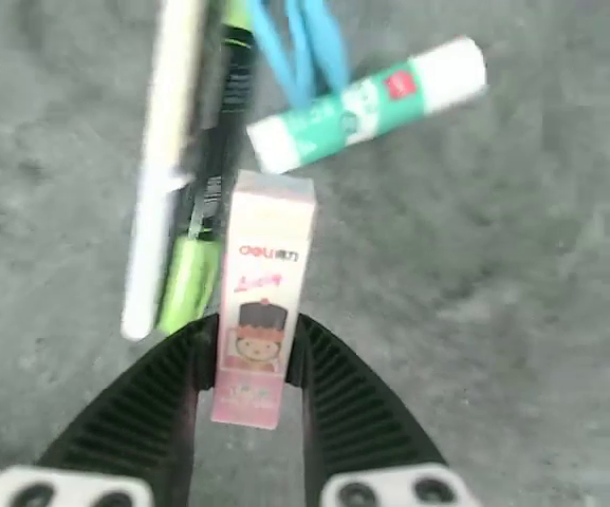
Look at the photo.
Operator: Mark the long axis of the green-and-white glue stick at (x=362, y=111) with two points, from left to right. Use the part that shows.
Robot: (x=256, y=157) and (x=483, y=58)
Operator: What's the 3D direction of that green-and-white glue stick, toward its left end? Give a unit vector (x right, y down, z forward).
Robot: x=-0.92, y=0.40, z=-0.03
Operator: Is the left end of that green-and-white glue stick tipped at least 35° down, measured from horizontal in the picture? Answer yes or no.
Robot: No.
